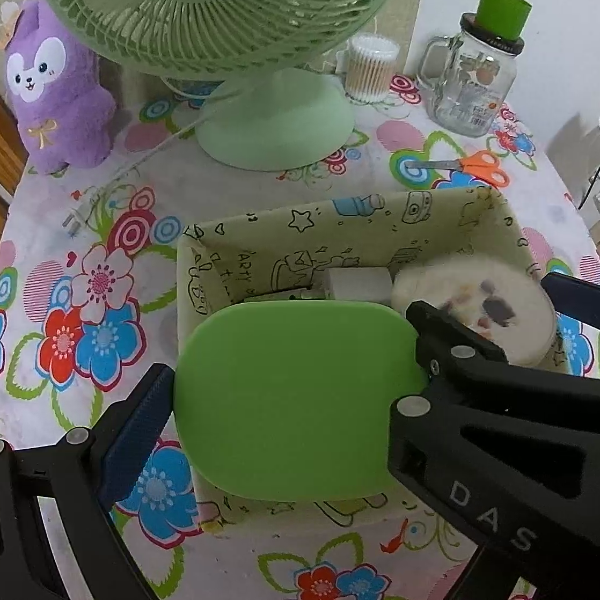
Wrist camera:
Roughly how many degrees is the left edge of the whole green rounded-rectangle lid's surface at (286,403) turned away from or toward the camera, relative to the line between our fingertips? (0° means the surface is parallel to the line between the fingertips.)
1° away
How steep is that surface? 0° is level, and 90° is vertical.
10°
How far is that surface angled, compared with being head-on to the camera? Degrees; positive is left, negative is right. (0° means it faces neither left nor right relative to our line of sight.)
3
